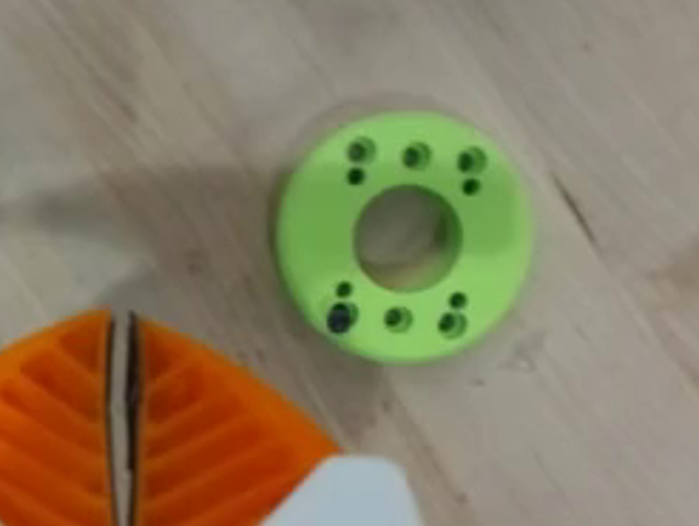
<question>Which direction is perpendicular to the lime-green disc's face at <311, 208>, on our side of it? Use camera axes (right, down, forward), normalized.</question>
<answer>[0.19, 0.08, -0.98]</answer>
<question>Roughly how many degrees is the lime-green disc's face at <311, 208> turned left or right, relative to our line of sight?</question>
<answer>Right by 9°.</answer>
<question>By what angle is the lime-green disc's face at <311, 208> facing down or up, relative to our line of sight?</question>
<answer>Down by 2°.</answer>
